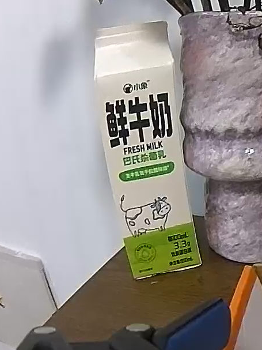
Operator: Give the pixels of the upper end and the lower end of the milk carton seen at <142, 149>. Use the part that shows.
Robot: <129, 24> and <167, 273>
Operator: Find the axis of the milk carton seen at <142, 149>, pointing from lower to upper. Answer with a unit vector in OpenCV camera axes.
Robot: [-0.19, -0.94, -0.28]
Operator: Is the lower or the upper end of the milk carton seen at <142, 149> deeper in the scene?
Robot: The lower end.
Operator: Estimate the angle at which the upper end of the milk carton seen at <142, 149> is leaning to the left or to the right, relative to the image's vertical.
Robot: 9 deg to the left.
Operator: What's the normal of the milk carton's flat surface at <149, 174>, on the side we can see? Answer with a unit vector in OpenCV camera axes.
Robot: [0.01, 0.31, -0.95]
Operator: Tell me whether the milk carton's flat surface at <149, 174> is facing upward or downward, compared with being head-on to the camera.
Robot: Downward.
